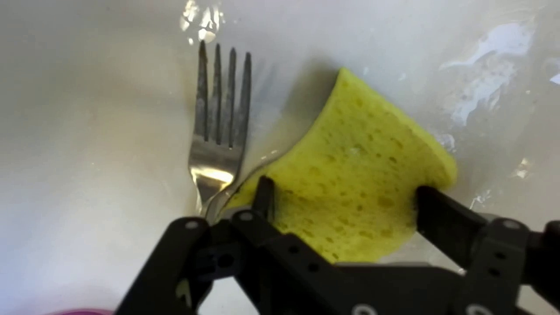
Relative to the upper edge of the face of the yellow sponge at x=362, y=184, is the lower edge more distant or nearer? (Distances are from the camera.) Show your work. Normal (right, down, forward): [-0.14, 0.27, -0.95]
Result: More distant.
